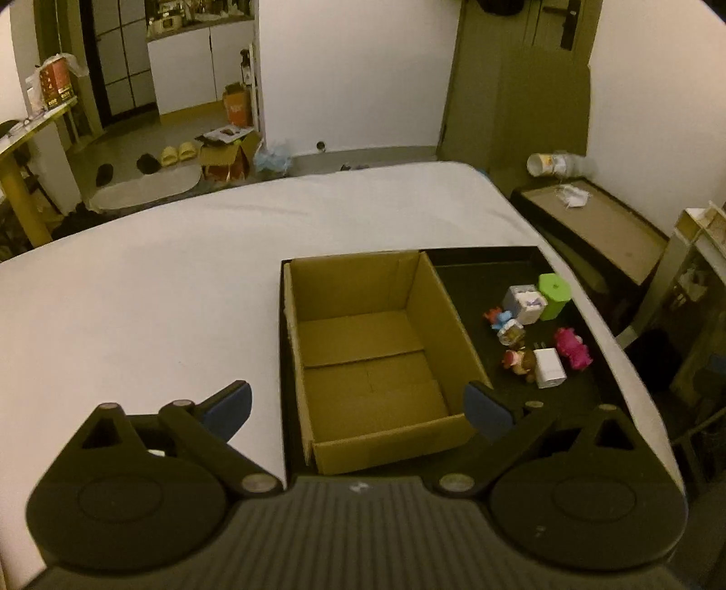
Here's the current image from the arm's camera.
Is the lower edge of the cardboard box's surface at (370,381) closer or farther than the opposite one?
Closer
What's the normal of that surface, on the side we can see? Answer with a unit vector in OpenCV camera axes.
(0.03, -0.65, -0.76)
